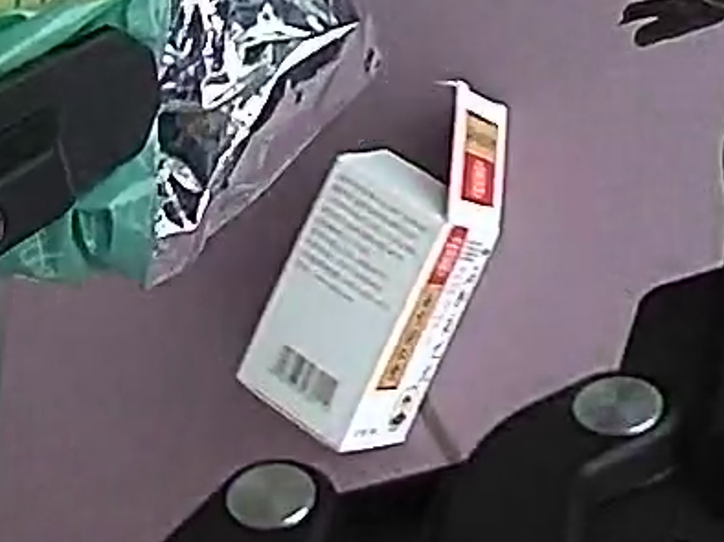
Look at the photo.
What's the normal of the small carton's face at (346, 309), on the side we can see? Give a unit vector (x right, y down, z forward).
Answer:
[-0.46, -0.06, -0.89]
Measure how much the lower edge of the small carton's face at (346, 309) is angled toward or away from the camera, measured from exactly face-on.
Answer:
Toward by 2°.
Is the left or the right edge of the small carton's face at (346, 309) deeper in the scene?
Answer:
Left.
